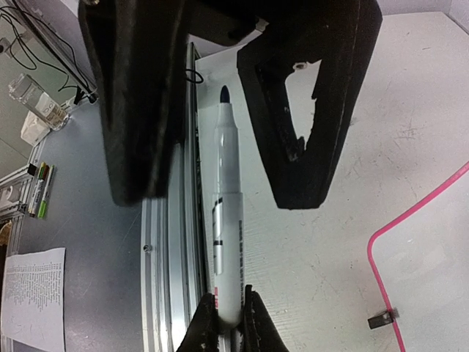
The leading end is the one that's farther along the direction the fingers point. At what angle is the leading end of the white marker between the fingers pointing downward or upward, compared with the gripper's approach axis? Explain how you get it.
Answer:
Ends: upper 228,86; lower 229,332
Axis, lower to upper (right, down, forward): x=-0.01, y=-0.99, z=0.10
Fingers: x=-0.02, y=-0.44, z=0.90
Result: up by 58 degrees
